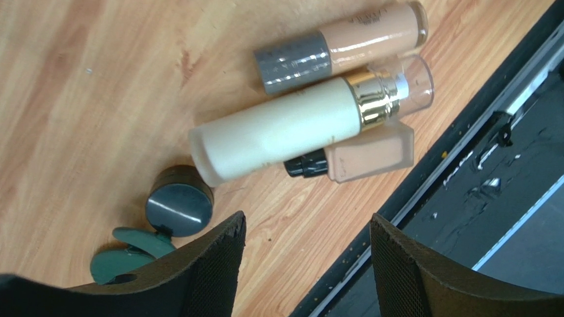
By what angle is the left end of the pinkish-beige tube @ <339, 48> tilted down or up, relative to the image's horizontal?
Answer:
18 deg down
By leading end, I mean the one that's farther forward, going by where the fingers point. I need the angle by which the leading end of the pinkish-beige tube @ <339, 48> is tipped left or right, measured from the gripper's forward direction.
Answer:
71 deg right
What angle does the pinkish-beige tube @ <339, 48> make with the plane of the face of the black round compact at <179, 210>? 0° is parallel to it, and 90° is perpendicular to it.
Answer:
1 deg
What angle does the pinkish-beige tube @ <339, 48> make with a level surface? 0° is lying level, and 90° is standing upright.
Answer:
1 deg
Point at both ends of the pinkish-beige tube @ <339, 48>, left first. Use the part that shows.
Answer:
<259, 75> and <426, 20>
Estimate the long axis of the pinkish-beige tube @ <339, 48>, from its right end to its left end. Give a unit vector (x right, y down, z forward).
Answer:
x=-0.94, y=0.34, z=-0.03
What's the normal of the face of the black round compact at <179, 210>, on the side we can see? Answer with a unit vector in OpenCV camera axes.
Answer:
x=0.16, y=0.37, z=-0.91
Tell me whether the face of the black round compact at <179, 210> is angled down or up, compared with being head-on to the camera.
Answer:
down
